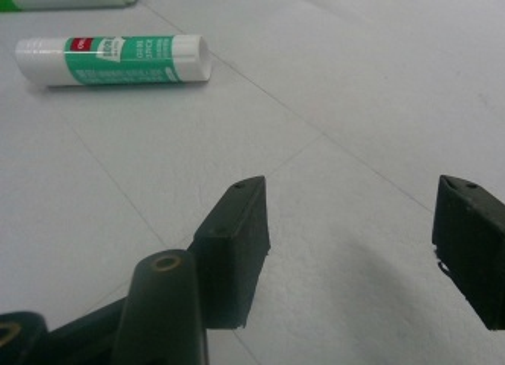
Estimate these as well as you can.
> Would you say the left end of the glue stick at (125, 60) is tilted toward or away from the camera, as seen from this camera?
away
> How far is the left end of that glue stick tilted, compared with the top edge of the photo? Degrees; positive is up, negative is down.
0
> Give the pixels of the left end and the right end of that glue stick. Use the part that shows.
(17, 60) and (210, 60)
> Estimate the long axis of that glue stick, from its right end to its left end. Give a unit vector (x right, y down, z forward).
[-0.99, 0.02, 0.14]
